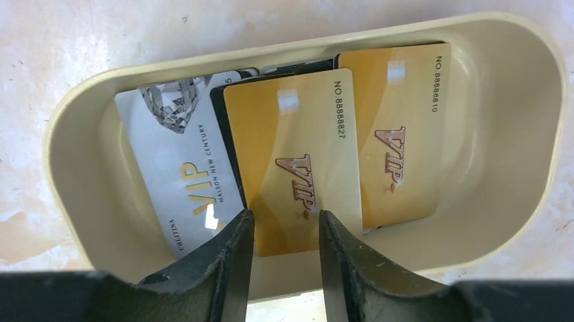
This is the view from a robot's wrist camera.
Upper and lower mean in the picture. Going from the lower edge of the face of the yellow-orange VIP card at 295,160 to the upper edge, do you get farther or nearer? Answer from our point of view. Nearer.
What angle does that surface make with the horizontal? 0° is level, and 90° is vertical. 2°.
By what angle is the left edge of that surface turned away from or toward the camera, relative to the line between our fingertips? Toward by 2°.
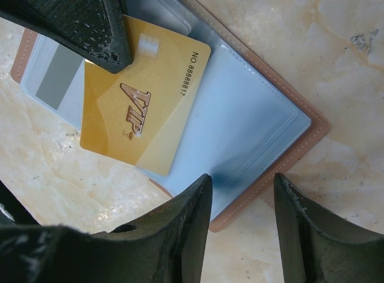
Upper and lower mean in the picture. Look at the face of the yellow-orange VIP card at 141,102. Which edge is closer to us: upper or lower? Upper.
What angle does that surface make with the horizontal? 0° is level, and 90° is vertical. 14°.
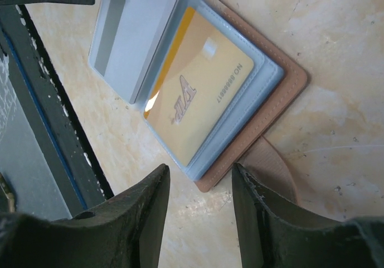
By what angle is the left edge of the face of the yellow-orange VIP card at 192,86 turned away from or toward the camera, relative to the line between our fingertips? Away by 37°.
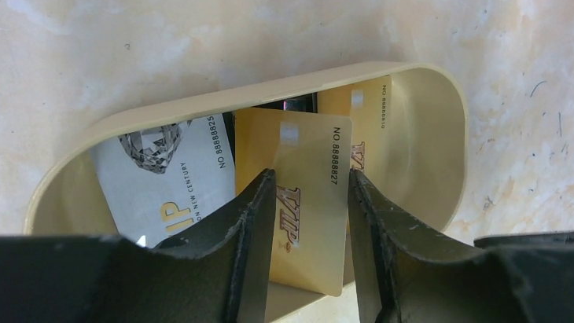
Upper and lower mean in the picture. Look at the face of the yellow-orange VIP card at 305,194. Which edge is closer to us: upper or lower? Upper.
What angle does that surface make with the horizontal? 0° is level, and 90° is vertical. 46°.
